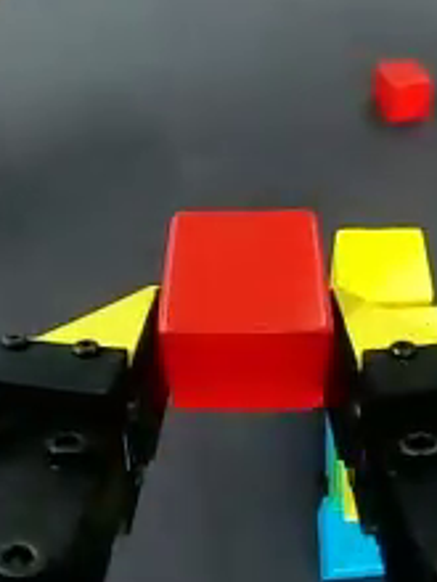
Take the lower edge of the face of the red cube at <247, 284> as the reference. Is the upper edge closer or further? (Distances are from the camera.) further
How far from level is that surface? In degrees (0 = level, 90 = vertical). 3 deg
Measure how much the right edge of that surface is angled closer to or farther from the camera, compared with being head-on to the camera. 1 deg closer
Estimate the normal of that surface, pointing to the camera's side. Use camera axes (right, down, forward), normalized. x=-0.05, y=-0.62, z=-0.78
